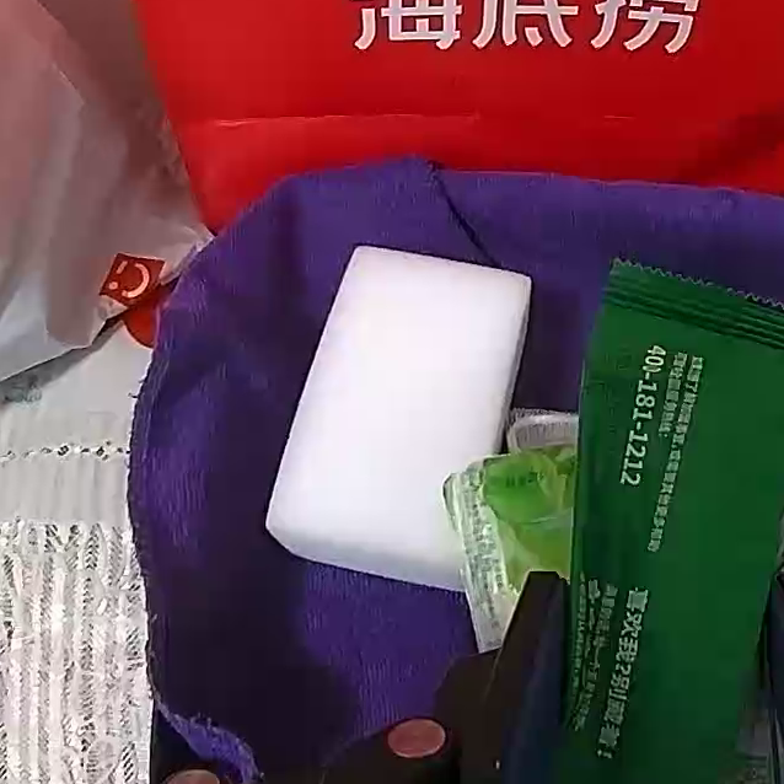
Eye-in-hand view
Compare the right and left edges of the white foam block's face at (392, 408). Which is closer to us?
right
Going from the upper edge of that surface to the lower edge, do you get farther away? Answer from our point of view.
no
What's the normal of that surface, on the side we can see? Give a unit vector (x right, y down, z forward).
[-0.16, -0.45, -0.88]
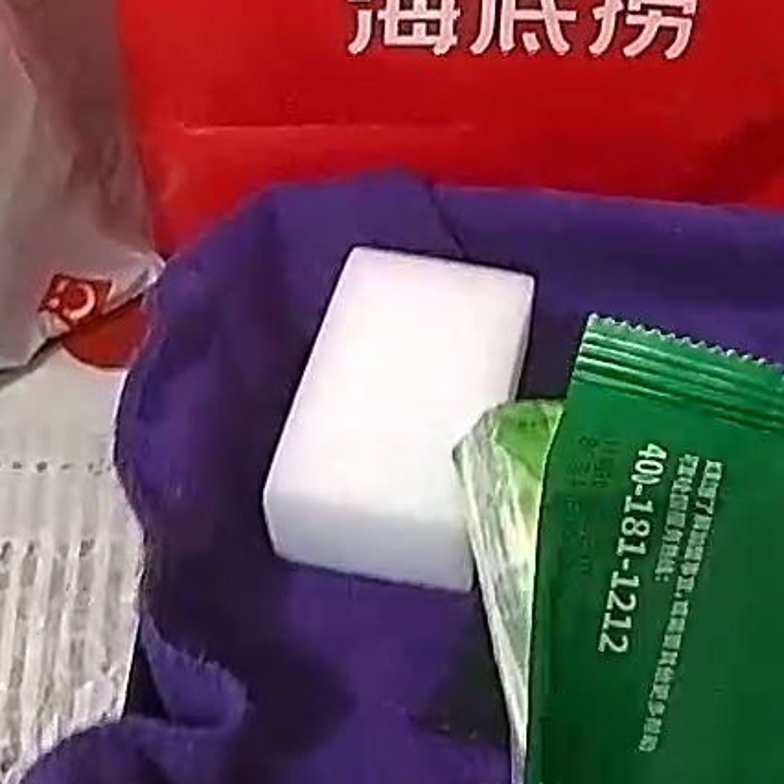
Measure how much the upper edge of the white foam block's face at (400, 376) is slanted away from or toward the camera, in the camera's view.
away by 40 deg
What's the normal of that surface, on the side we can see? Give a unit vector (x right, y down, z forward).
[-0.06, -0.63, -0.77]
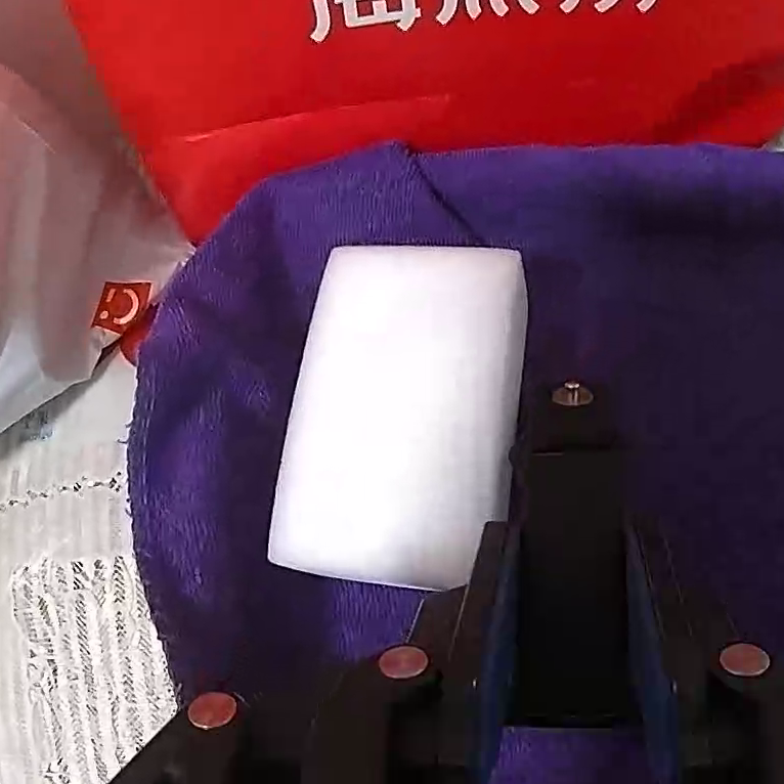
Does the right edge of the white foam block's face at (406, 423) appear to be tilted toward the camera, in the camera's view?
yes
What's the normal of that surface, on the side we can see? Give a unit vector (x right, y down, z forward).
[-0.22, -0.36, -0.91]
